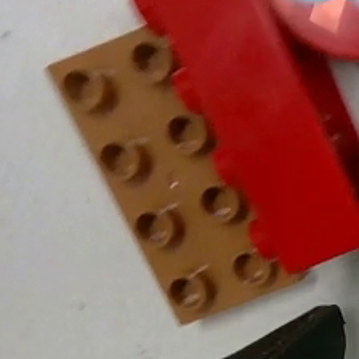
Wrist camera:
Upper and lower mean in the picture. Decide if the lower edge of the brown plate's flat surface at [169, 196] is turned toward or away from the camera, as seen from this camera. Away
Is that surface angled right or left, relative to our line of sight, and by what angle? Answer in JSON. {"direction": "left", "degrees": 28}
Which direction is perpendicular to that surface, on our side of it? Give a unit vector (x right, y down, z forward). [-0.45, 0.14, -0.88]
